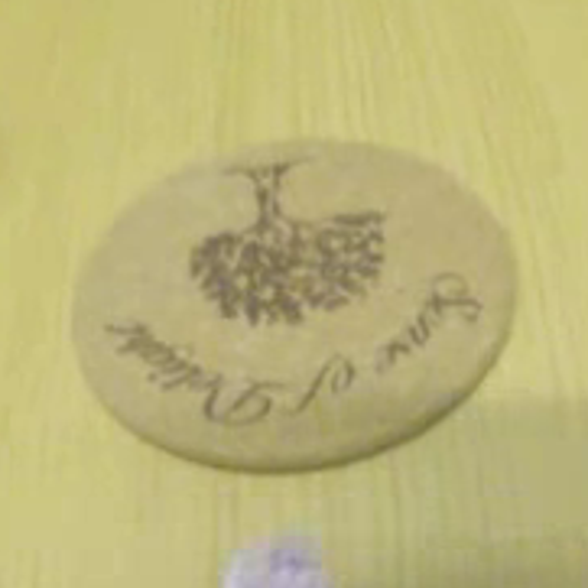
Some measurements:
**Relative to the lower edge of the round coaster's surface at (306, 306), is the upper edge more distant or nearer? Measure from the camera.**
more distant

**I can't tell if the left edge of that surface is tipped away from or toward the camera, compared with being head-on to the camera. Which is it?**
away

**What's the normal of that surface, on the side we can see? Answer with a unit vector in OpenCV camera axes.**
[-0.13, -0.63, -0.77]

